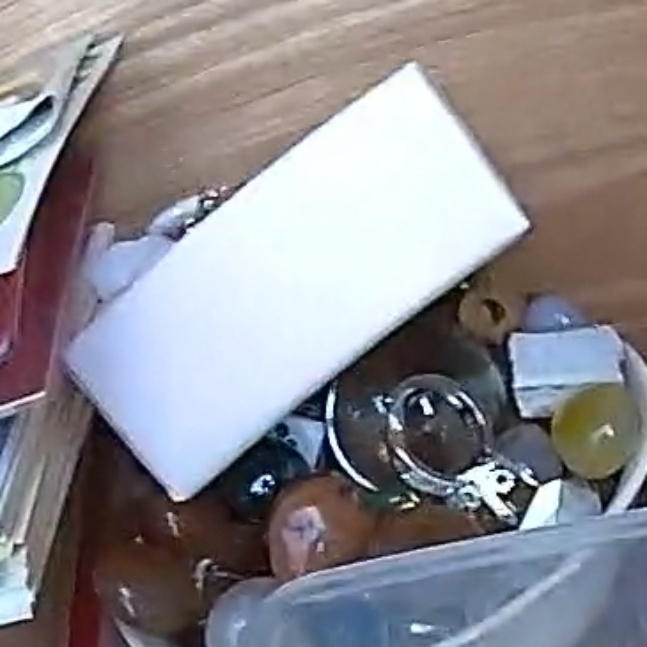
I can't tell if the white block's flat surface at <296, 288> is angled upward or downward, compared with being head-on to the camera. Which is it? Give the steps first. Normal (right, down, forward): [-0.08, 0.23, -0.97]
Result: down
